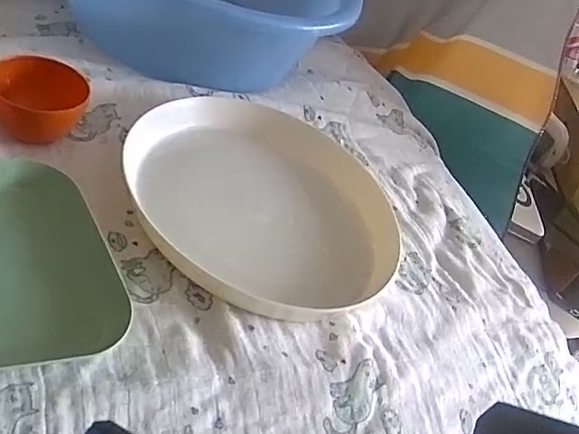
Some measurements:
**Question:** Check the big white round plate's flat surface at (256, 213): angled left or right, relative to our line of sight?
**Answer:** right

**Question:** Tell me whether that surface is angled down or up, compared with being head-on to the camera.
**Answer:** up

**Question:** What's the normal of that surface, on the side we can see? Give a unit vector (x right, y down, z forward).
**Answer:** x=0.37, y=-0.72, z=-0.59

